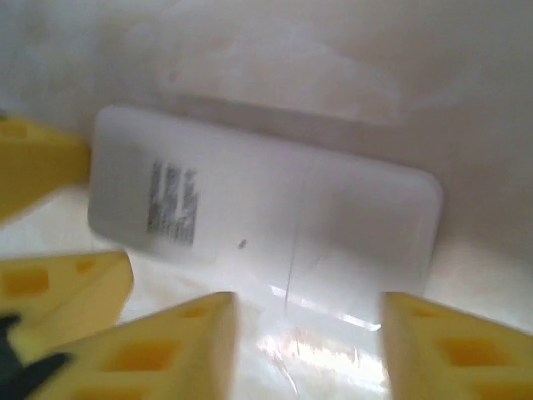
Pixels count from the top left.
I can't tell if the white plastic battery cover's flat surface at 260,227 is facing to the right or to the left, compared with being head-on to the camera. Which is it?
To the left
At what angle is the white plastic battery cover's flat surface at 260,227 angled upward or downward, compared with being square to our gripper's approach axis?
22° upward
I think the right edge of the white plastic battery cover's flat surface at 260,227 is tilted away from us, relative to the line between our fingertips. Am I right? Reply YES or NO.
NO
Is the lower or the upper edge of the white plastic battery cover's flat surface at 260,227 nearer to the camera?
The upper edge
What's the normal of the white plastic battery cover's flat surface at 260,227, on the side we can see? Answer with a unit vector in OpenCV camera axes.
[-0.51, 0.15, -0.85]
